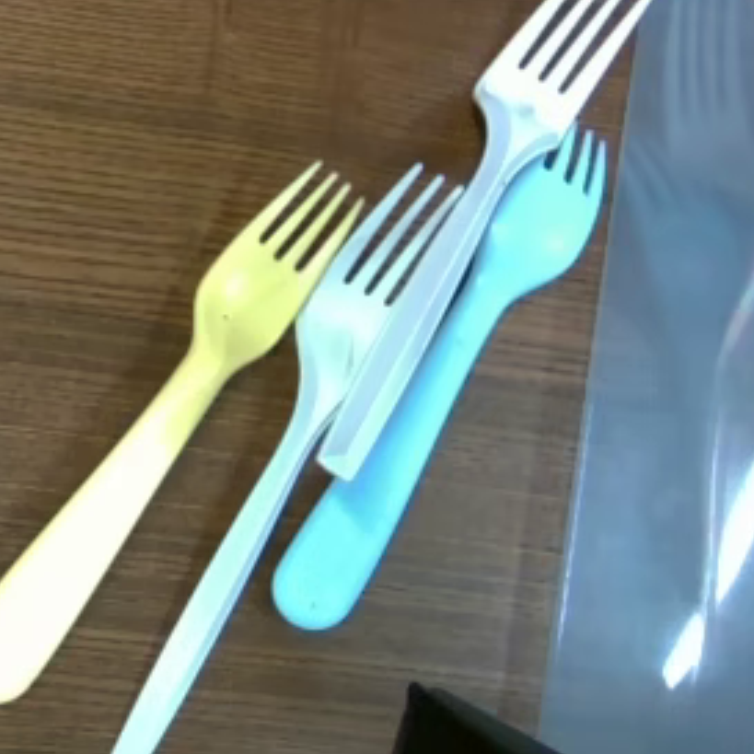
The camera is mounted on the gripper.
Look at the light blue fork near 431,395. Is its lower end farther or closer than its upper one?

Closer.

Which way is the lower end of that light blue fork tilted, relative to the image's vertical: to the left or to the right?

Left.

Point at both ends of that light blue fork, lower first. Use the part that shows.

292,623 and 590,134

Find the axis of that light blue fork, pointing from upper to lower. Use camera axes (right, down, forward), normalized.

[-0.46, 0.83, -0.31]

